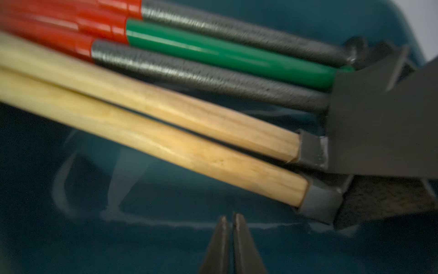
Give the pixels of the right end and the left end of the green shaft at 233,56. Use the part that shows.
333,81 and 126,30
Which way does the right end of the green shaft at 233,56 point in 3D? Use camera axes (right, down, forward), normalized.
x=0.98, y=0.16, z=0.09
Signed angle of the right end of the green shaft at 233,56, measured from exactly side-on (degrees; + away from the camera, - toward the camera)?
7
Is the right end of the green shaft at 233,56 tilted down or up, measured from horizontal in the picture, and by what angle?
Down by 14°
